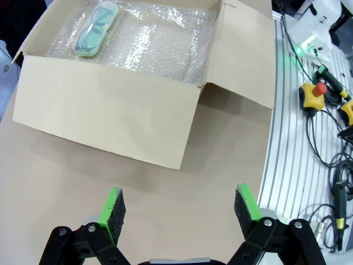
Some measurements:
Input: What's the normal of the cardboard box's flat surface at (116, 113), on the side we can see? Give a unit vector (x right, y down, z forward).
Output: [-0.01, 0.08, -1.00]
